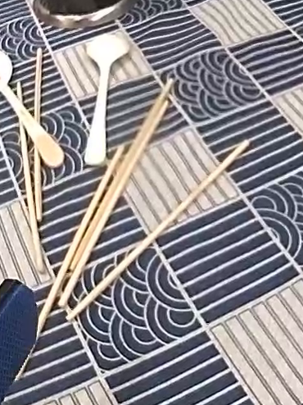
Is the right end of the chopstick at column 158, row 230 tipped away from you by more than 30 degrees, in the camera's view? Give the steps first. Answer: Ends: right column 249, row 141; left column 68, row 319
Axis, left to right (right, down, forward): x=0.68, y=-0.64, z=0.35
Result: no
